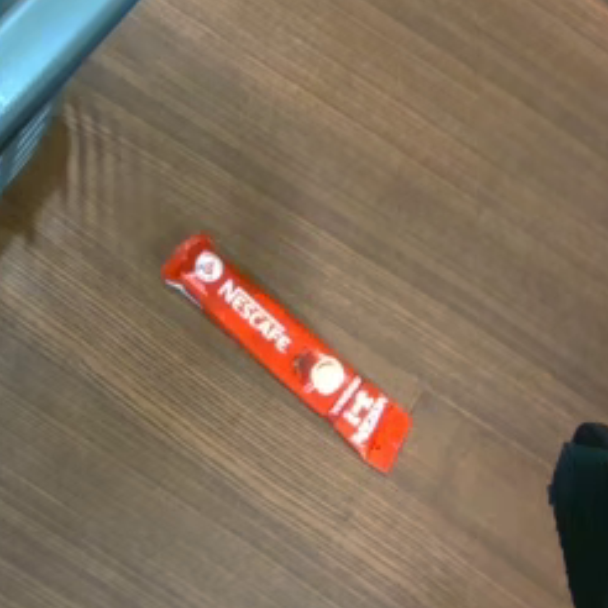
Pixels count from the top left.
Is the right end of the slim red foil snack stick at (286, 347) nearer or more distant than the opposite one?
more distant
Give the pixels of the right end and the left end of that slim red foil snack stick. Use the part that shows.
(405, 450) and (175, 253)
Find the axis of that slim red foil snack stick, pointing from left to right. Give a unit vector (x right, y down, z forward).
(0.75, 0.64, 0.18)
